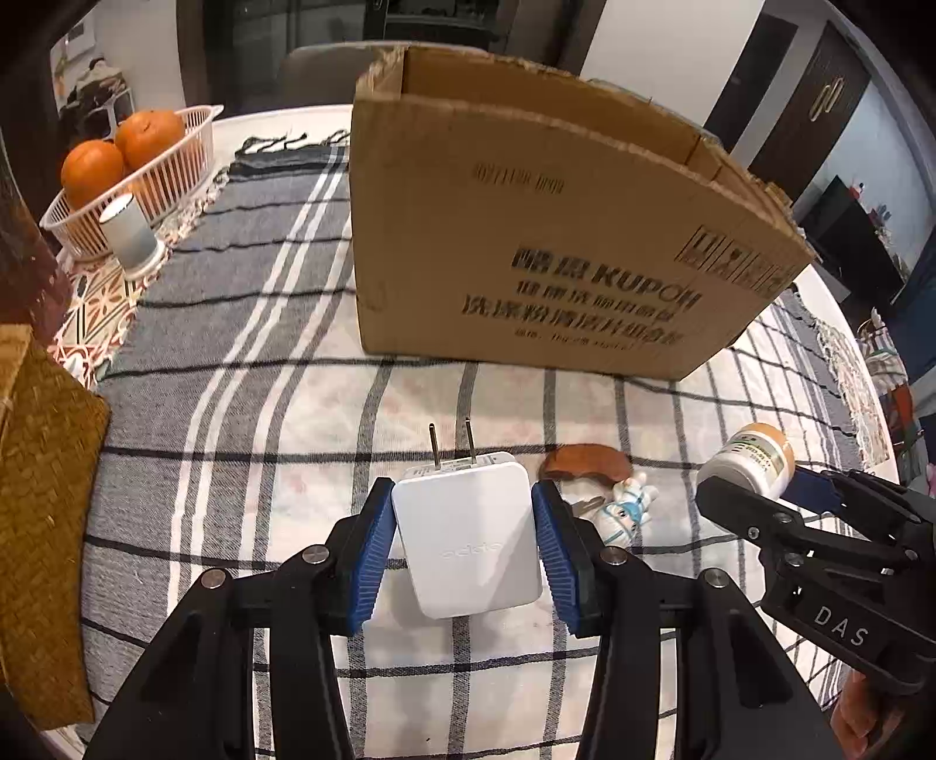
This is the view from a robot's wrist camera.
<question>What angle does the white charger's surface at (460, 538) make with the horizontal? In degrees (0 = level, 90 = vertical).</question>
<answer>27°</answer>
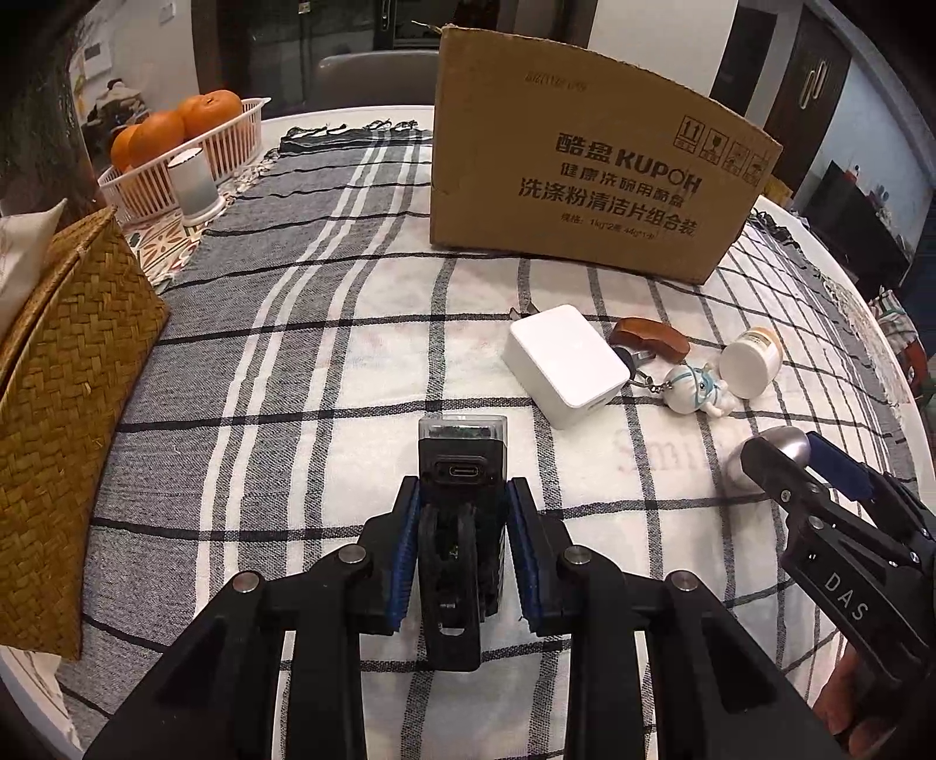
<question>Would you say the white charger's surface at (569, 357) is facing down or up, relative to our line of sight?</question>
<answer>up</answer>
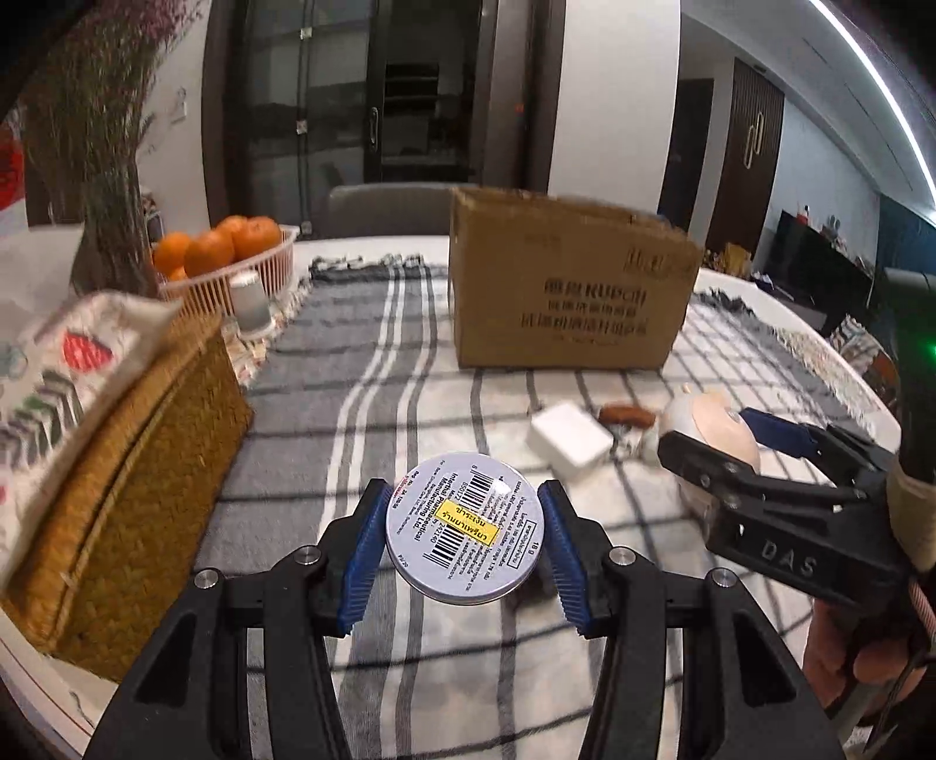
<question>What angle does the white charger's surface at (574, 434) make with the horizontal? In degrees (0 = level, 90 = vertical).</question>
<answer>1°</answer>
